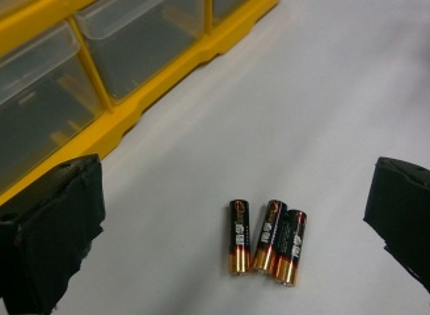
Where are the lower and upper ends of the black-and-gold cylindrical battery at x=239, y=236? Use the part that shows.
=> x=239, y=274 and x=239, y=200
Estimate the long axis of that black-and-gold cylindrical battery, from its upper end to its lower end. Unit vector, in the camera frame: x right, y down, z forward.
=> (-0.04, 0.89, -0.45)
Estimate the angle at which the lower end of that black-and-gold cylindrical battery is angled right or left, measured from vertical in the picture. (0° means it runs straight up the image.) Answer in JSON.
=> {"direction": "none", "degrees": 0}
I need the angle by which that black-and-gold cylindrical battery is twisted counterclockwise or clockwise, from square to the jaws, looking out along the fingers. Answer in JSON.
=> {"direction": "clockwise", "degrees": 4}
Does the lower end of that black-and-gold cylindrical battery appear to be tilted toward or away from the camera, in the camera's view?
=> Toward
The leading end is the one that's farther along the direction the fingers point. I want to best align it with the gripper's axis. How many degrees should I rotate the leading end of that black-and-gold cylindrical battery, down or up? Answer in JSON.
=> {"turn": "down", "degrees": 46}
